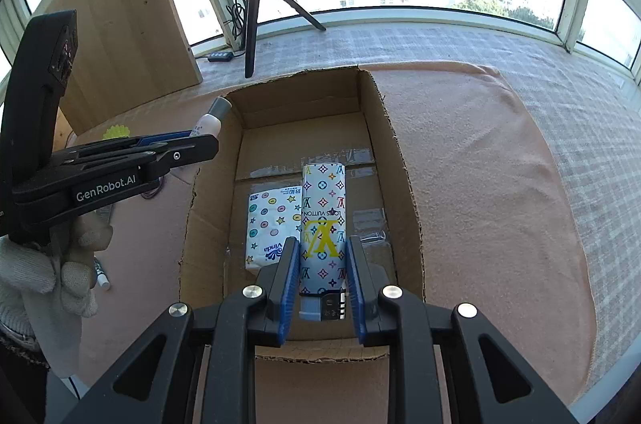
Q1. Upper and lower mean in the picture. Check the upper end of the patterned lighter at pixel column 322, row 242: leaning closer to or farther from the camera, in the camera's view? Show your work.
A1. Ends: upper column 322, row 162; lower column 322, row 320
Axis, lower to upper (right, down, forward): (0.00, -0.97, 0.26)
Result: Farther from the camera

